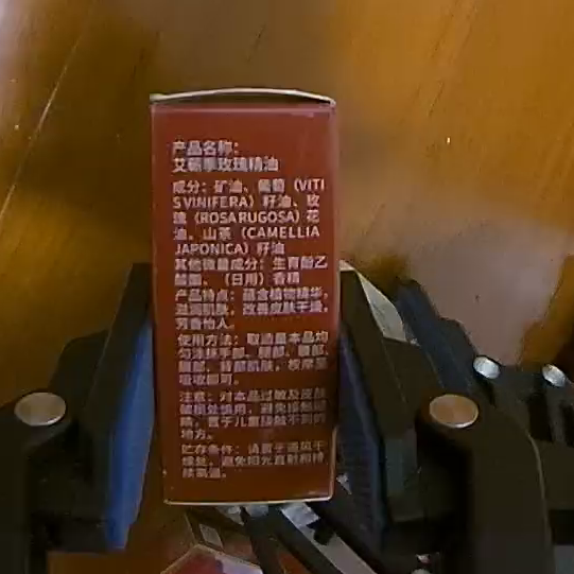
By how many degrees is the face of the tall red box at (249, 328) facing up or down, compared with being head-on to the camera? down by 11°
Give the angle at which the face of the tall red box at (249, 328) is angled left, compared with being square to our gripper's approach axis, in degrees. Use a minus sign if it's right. 1
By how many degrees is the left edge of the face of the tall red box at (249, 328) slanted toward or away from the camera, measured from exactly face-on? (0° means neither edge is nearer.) toward by 1°
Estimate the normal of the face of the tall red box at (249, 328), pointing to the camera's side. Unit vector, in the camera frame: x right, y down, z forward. [0.08, 0.13, -0.99]
